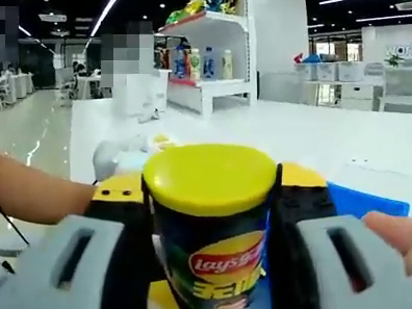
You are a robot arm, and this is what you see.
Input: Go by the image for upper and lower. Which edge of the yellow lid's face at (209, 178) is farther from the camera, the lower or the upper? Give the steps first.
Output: Normal (right, down, forward): (0.00, -0.85, -0.53)
Result: upper
